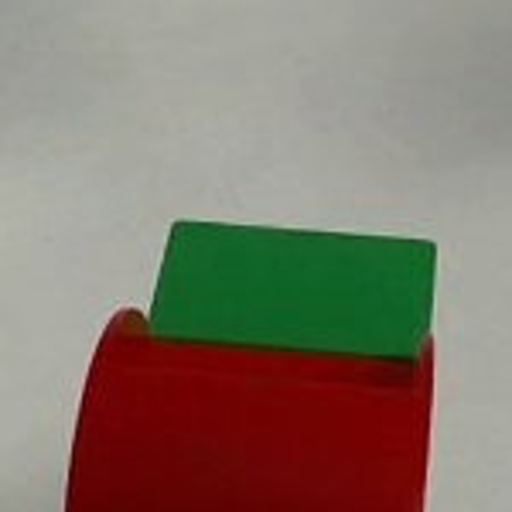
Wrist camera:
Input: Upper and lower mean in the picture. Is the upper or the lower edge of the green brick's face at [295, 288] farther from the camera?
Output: the upper edge
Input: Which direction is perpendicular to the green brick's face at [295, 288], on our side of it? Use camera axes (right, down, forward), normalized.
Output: [-0.03, -0.75, -0.66]
